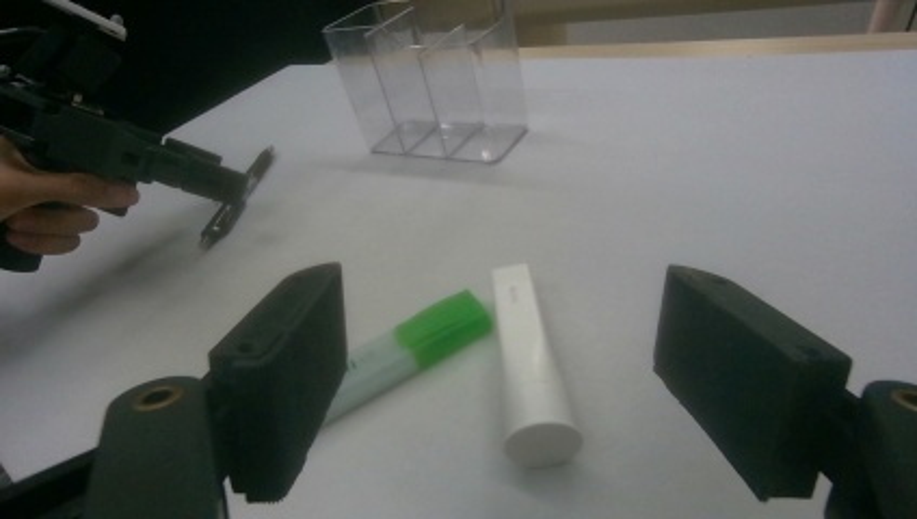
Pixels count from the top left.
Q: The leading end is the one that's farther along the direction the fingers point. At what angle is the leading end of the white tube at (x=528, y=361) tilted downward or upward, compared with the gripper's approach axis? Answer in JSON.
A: {"direction": "up", "degrees": 19}
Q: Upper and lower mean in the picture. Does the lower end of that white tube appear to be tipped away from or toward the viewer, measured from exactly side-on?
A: Toward.
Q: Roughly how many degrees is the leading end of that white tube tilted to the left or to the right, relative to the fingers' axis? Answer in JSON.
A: {"direction": "left", "degrees": 1}
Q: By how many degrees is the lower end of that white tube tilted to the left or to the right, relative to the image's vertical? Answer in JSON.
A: {"direction": "right", "degrees": 10}
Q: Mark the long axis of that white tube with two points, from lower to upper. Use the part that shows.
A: (x=547, y=465) and (x=510, y=265)
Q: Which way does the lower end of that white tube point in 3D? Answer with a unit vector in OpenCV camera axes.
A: [0.02, 0.60, -0.80]
